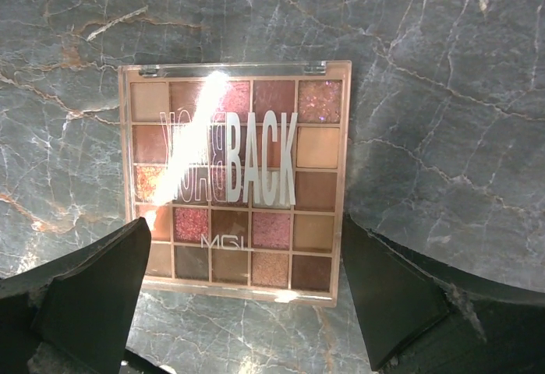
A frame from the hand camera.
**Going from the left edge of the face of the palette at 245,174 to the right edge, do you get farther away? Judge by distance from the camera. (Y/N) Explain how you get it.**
Normal (right, down, forward): [-0.12, 0.16, -0.98]
Result: N

